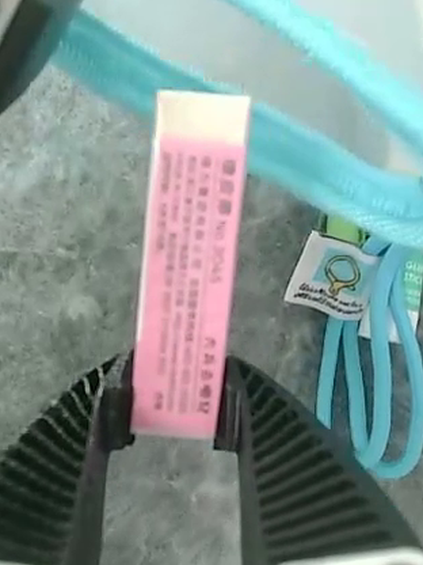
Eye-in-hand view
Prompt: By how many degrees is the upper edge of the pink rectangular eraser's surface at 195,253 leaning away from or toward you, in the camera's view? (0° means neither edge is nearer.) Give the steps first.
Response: Normal (right, down, forward): (0.01, 0.18, -0.98)
Result: toward by 8°

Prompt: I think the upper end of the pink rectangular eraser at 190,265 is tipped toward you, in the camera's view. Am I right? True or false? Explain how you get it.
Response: Ends: upper 203,93; lower 177,436
Axis, lower to upper (right, down, forward): (0.08, -0.98, -0.18)
Result: true

